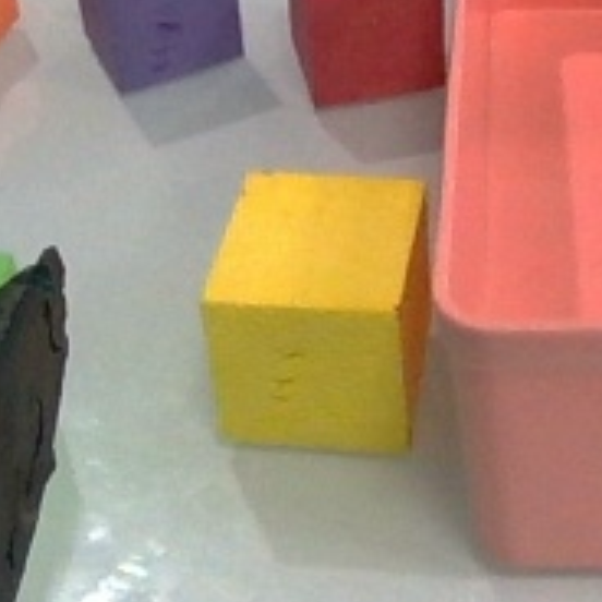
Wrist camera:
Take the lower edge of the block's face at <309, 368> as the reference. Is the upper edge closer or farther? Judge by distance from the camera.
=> closer
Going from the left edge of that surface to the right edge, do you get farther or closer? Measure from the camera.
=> closer
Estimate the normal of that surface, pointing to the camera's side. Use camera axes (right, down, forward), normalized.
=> (-0.22, 0.69, -0.69)
